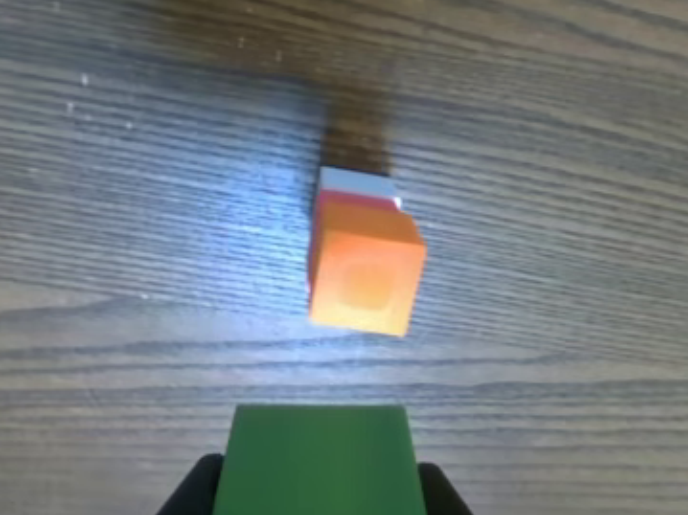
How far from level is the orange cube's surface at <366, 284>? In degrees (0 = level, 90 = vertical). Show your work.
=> Normal (right, down, forward): (0.05, 0.38, -0.92)
Up: (0.07, 0.36, -0.93)
Result: 2°
